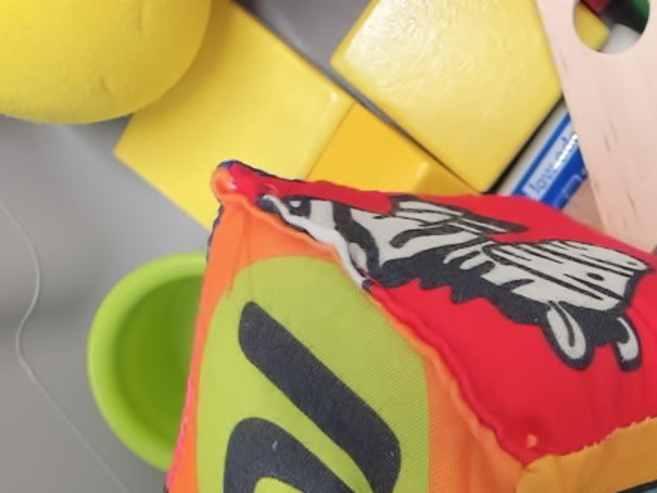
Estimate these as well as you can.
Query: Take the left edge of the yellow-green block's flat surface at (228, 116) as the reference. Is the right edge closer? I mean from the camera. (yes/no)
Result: yes
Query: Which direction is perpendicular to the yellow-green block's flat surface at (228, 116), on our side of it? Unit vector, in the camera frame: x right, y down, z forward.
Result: (-0.27, 0.04, -0.96)
